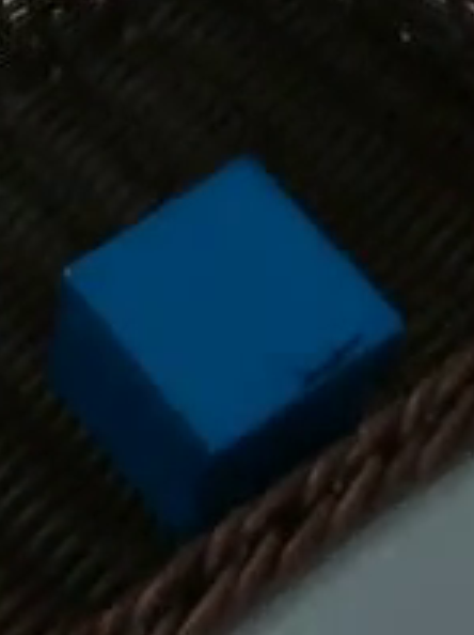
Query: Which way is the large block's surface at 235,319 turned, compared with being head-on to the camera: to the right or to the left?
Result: right
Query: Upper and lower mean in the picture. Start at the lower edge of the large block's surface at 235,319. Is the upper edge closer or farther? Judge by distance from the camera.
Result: farther
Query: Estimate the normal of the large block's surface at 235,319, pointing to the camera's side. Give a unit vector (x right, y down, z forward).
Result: (0.14, -0.52, -0.84)
